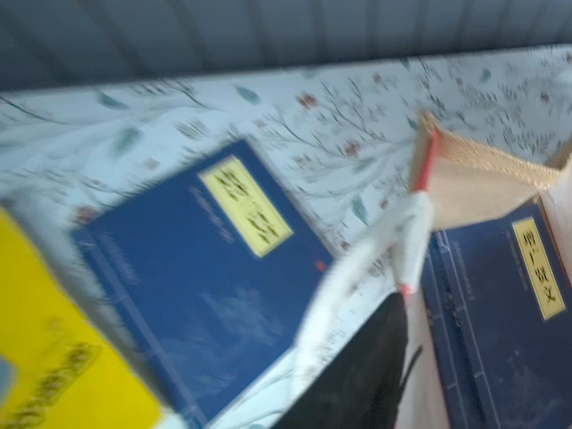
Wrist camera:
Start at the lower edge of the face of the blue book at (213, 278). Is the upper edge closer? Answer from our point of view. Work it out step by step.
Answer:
Normal (right, down, forward): (-0.18, -0.28, -0.94)
Result: No.
